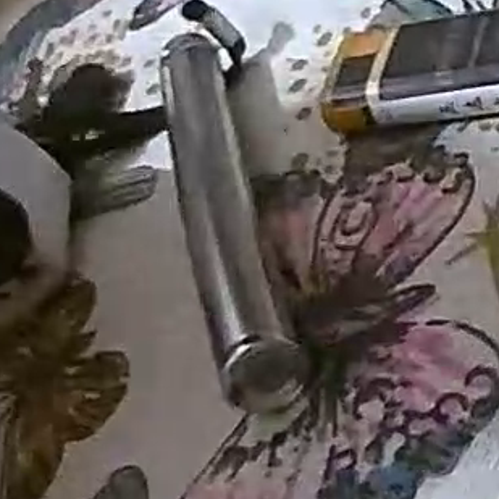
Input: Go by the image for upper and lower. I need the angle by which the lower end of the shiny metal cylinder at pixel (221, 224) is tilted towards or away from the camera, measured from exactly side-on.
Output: towards by 52 deg
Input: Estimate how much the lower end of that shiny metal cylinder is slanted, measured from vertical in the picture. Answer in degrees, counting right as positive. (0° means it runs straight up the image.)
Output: 13
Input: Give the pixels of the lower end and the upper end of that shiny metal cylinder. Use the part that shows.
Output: (272, 413) and (186, 32)
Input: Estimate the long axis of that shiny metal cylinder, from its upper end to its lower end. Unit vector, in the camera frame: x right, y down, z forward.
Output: [0.18, 0.64, -0.75]
